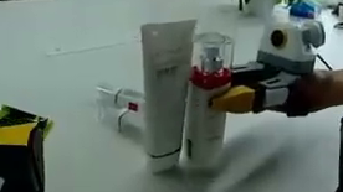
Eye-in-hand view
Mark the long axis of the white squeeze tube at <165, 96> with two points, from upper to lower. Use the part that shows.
<170, 18> and <161, 173>
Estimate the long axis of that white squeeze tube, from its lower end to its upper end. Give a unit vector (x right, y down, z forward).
[0.06, -0.86, -0.51]
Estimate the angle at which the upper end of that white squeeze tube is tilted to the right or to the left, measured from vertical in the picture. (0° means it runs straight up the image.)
3° to the right
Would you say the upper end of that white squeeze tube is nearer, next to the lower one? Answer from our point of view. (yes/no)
yes
